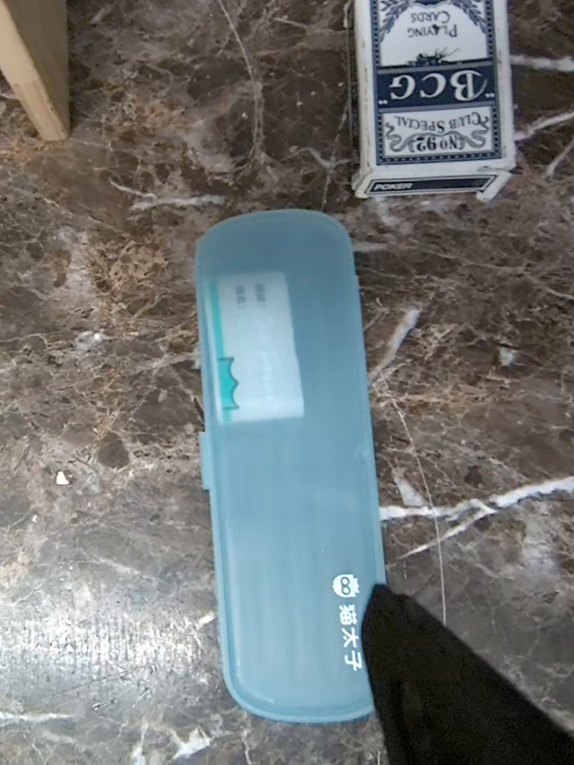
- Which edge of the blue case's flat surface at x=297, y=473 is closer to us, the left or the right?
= The left edge.
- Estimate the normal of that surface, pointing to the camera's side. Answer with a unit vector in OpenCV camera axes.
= x=0.22, y=0.03, z=-0.98
